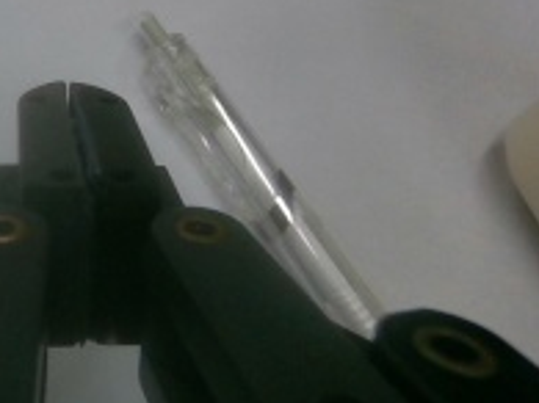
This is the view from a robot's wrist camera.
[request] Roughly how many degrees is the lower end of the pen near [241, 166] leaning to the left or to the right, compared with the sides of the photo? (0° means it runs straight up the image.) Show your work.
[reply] Ends: lower [368, 338]; upper [134, 22]
Result: Right by 37°
